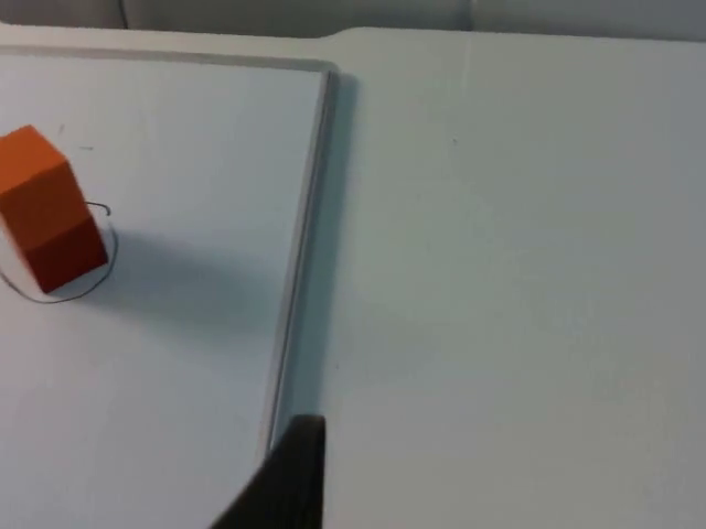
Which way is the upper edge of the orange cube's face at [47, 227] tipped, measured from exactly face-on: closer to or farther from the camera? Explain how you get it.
Normal (right, down, forward): (0.67, 0.60, -0.44)
Result: Closer.
